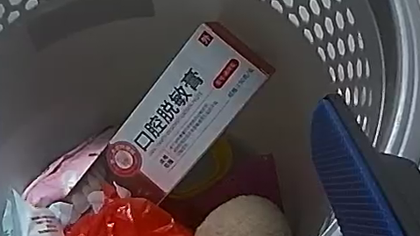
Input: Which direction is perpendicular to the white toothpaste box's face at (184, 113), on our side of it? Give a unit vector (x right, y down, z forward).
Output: (-0.24, 0.23, -0.95)
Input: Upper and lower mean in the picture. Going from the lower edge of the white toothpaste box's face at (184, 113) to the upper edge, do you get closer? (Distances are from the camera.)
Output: Yep.
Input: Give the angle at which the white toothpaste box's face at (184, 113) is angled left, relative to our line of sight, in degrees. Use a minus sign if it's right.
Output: 17
